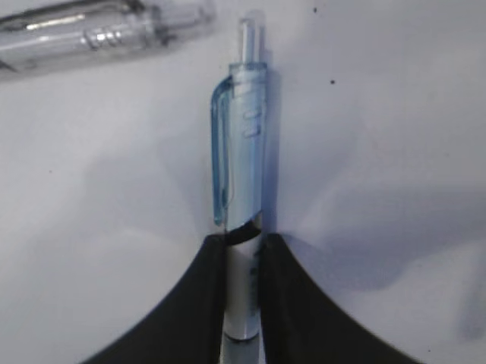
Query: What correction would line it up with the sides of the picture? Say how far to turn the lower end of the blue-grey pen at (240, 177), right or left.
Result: 0 degrees
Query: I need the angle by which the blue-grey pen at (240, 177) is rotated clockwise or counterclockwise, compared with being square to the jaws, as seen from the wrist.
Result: 0 degrees
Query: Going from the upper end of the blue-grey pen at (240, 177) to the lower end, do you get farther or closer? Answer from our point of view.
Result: farther
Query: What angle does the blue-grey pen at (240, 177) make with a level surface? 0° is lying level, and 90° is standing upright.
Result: 4 degrees
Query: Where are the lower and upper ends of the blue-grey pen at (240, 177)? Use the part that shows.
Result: (240, 340) and (240, 19)
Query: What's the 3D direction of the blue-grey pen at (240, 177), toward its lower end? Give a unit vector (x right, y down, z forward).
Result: x=0.00, y=0.98, z=0.22
